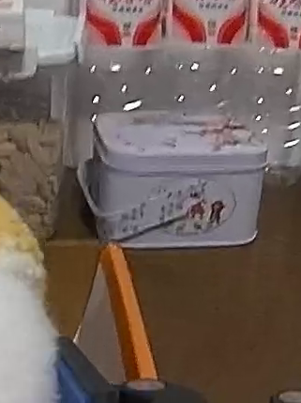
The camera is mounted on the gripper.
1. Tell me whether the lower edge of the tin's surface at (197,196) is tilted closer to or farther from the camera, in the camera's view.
farther from the camera
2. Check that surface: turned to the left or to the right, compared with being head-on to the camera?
to the right
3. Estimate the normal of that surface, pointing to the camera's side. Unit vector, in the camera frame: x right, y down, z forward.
x=0.28, y=0.37, z=-0.89
